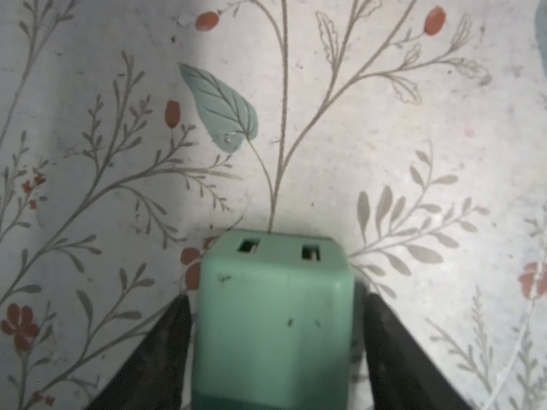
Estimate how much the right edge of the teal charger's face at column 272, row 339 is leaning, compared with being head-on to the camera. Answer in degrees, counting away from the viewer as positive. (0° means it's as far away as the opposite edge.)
-3
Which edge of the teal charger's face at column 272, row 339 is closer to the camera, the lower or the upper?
upper
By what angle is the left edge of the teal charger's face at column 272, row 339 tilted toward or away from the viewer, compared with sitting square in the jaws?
3 degrees away
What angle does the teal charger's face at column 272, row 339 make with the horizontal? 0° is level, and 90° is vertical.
7 degrees
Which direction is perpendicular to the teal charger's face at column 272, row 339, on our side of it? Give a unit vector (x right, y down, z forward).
x=-0.05, y=0.15, z=-0.99
